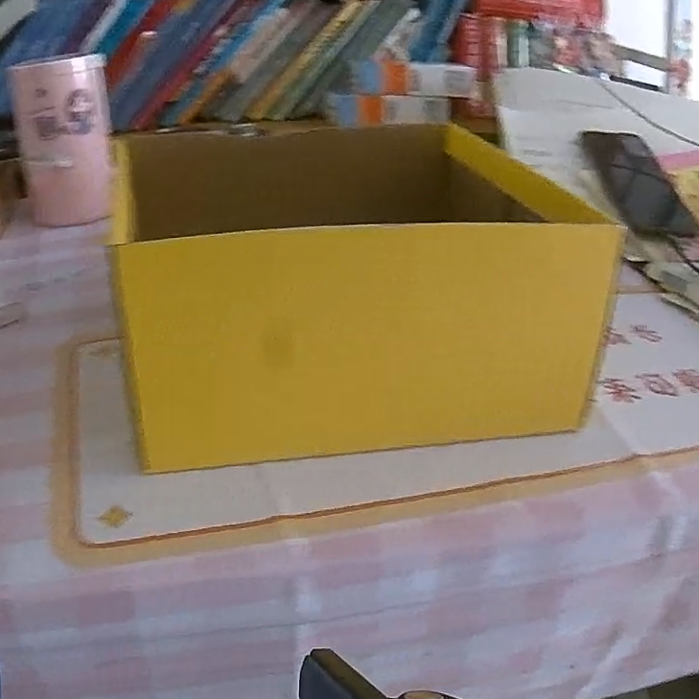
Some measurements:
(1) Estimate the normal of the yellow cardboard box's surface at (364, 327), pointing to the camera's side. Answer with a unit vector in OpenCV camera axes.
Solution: [0.26, 0.50, -0.83]
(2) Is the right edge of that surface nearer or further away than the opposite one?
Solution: further away
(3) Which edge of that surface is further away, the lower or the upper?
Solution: the lower edge
